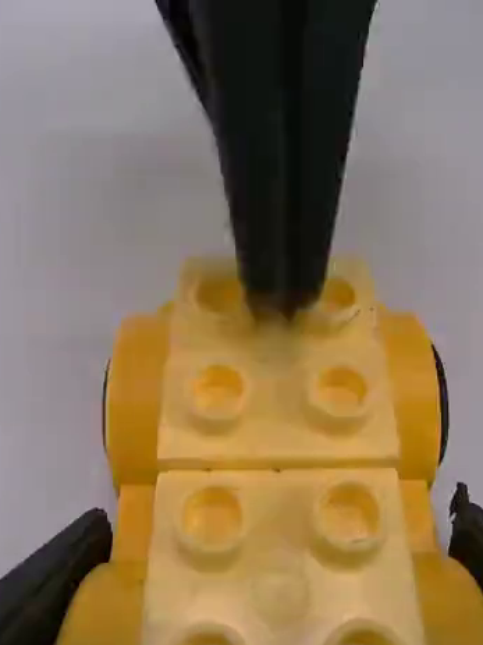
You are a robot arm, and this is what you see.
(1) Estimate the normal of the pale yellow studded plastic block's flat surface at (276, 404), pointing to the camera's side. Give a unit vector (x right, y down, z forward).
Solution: (-0.04, -0.56, -0.83)
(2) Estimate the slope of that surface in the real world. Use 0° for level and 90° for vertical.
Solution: 5 degrees
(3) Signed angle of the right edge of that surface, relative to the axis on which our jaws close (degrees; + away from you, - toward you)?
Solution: 1
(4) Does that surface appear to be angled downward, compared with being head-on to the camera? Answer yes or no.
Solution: No
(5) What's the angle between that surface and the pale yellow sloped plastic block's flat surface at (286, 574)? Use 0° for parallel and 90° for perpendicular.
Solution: 1 degree
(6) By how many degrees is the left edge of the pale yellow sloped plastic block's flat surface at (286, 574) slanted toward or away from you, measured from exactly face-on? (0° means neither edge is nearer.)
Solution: 0 degrees
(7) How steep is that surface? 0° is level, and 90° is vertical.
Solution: 6 degrees
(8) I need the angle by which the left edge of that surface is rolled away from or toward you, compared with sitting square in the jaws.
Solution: 0 degrees
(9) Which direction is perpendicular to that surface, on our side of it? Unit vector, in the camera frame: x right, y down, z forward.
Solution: (-0.07, -0.55, -0.83)
